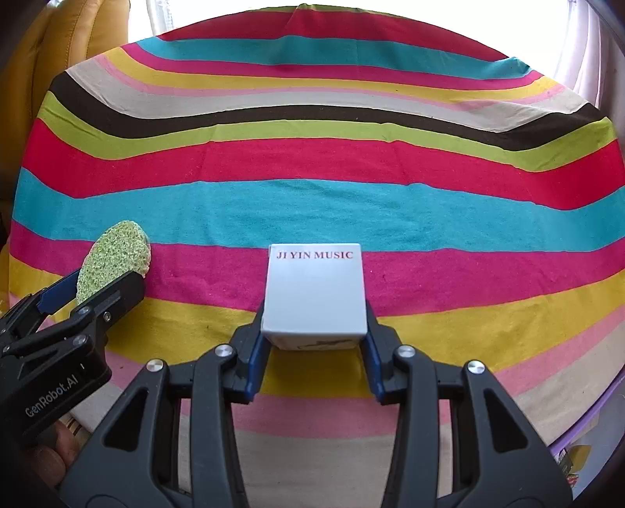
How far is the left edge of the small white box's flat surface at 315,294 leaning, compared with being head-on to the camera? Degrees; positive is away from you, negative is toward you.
1
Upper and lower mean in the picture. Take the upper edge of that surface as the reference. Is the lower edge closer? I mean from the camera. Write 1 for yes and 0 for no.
1
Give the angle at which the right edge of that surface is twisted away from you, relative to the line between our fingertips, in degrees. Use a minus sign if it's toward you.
-1
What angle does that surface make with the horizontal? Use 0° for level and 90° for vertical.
1 degree
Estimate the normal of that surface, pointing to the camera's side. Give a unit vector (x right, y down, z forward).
(-0.02, -0.52, -0.85)
